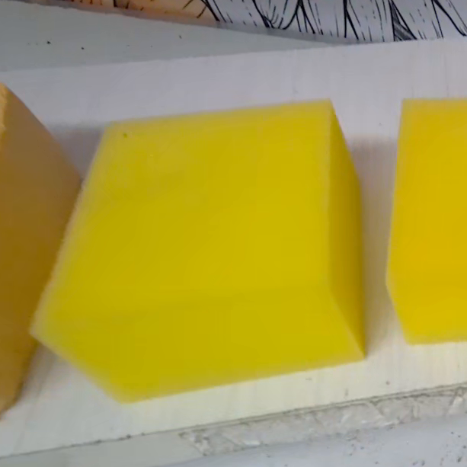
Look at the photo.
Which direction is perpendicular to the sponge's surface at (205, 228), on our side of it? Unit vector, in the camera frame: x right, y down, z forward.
[-0.40, -0.71, -0.58]
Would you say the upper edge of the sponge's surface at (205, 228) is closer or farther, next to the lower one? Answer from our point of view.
farther
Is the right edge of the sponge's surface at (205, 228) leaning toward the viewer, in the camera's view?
yes
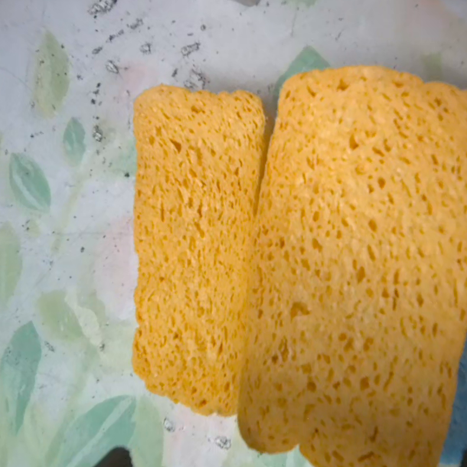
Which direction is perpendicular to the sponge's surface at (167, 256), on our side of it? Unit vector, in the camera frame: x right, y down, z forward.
[-0.30, -0.13, -0.95]
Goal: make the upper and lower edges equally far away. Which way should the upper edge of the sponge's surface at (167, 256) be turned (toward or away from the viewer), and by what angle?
turn it 5° toward the viewer
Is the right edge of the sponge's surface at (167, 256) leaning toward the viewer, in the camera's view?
yes
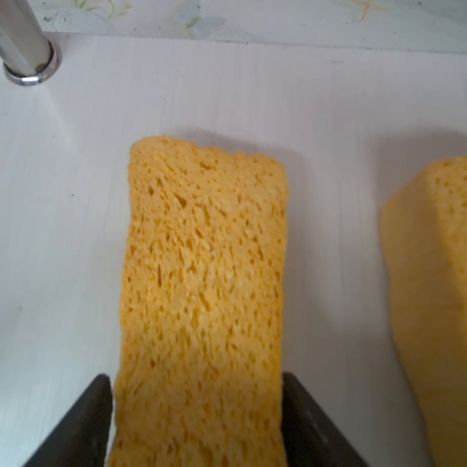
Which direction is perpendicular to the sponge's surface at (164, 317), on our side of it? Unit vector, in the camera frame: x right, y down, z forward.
[0.09, -0.30, -0.95]
